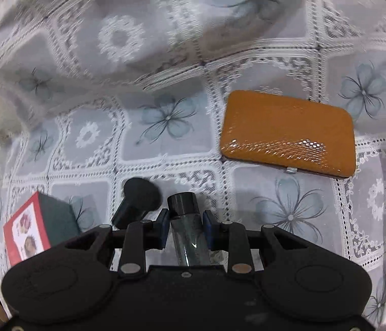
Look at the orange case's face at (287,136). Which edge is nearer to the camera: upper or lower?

The lower edge.

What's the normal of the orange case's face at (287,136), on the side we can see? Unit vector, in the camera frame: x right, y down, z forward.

x=-0.27, y=-0.21, z=-0.94

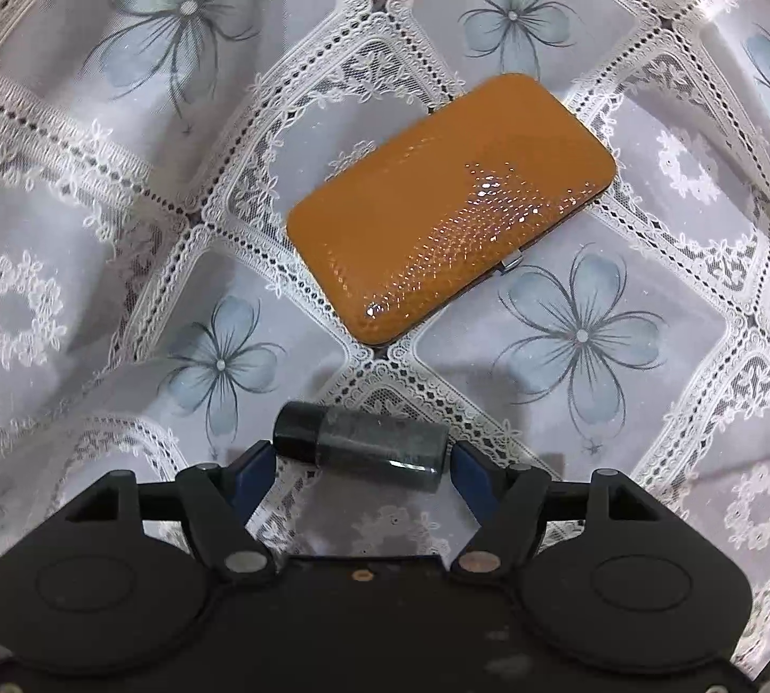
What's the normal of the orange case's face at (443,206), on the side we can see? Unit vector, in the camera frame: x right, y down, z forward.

x=-0.18, y=-0.03, z=-0.98

